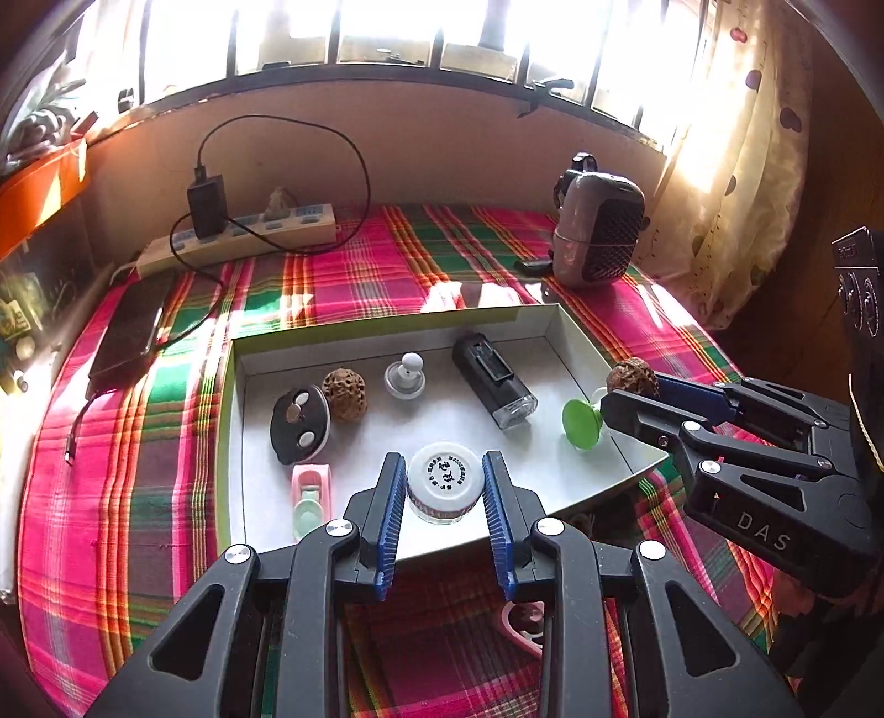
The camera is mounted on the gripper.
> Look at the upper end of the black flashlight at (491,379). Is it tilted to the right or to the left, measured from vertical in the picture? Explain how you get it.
Ends: upper (460,337); lower (522,422)
Result: left
